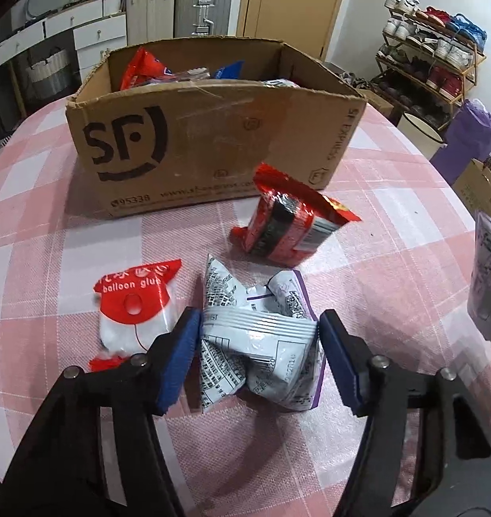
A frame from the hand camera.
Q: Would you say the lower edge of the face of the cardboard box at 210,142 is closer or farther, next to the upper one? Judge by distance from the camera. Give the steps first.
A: Normal (right, down, forward): x=0.24, y=0.87, z=-0.44
Result: Farther
